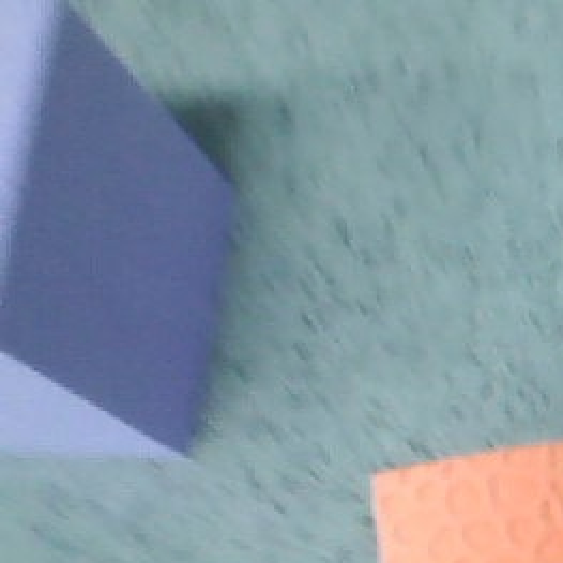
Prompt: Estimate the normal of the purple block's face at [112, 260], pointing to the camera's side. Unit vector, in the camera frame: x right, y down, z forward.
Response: x=0.90, y=0.01, z=-0.43

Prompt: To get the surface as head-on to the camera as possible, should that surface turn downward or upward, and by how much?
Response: turn it 1° down

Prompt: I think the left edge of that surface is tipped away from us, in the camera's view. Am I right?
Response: nope

